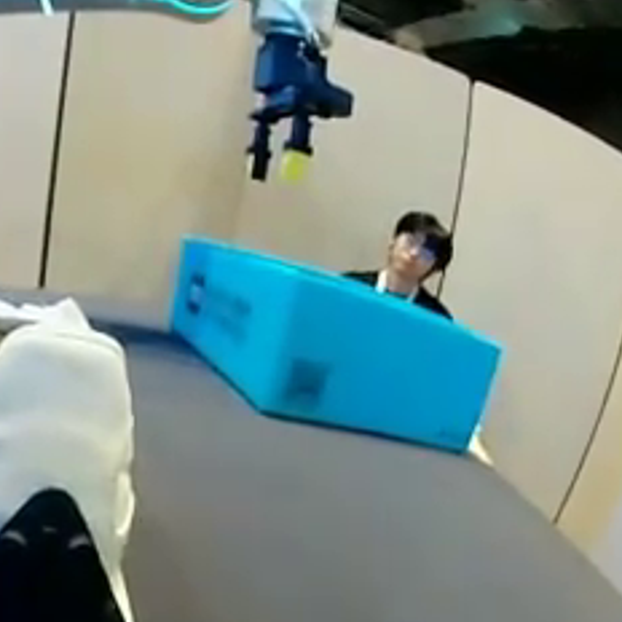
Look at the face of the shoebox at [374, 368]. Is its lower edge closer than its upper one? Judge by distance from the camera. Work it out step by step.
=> Normal (right, down, forward): (0.46, 0.22, -0.86)
Result: nope
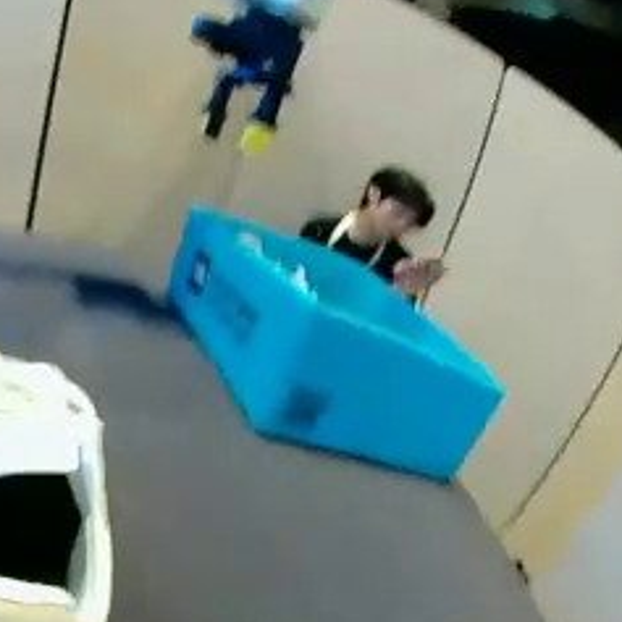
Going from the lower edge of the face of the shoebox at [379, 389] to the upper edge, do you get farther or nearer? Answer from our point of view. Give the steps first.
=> Normal (right, down, forward): (0.43, 0.38, -0.82)
Result: nearer
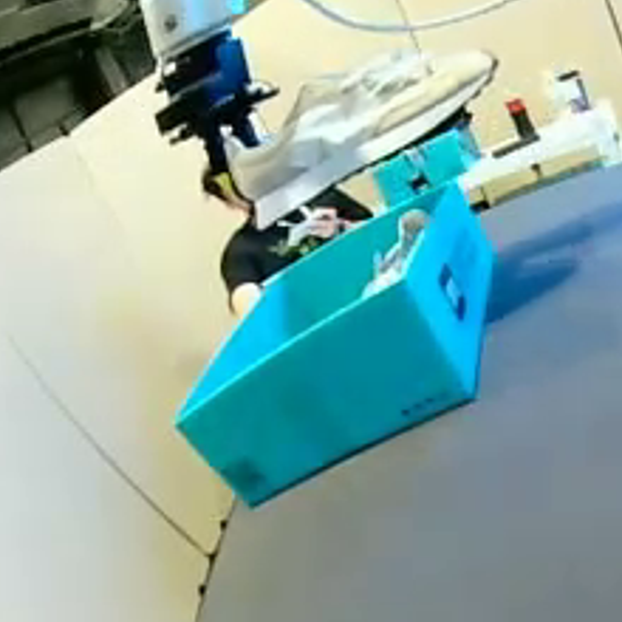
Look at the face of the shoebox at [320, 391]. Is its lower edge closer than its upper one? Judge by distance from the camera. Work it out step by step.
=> Normal (right, down, forward): (-0.26, 0.46, -0.85)
Result: nope
